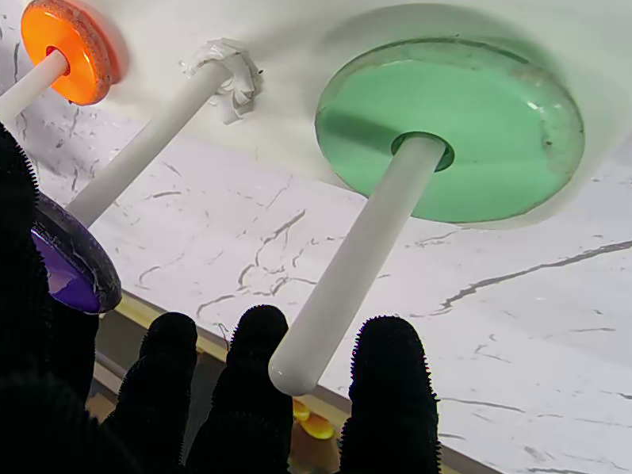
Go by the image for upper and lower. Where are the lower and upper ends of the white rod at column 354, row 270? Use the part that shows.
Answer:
column 282, row 392 and column 431, row 136
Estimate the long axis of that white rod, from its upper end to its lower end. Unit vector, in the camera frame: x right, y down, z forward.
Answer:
x=-0.44, y=0.74, z=-0.51
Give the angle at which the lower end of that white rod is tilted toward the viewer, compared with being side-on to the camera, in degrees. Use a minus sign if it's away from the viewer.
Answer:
32
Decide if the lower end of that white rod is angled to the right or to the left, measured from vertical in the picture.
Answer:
To the left.
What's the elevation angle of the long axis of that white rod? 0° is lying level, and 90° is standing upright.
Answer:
88°.
